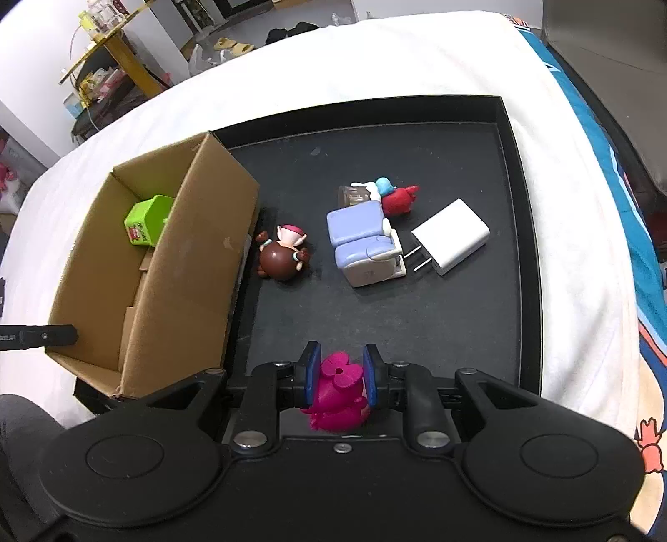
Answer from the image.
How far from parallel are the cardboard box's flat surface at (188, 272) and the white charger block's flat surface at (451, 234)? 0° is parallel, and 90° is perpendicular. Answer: 85 deg.
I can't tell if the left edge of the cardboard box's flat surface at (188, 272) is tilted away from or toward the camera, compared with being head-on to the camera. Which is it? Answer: Toward the camera.
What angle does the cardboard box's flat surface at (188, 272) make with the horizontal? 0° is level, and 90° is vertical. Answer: 87 deg.
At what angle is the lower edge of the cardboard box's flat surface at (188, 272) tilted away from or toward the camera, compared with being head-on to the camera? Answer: 0 deg.
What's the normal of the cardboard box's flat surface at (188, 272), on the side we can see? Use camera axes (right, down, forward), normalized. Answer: (0.92, 0.00, -0.39)
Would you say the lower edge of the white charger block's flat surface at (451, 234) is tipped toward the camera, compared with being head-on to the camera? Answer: Yes.
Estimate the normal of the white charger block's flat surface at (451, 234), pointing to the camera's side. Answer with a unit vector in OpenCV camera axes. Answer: (-0.28, -0.35, -0.90)
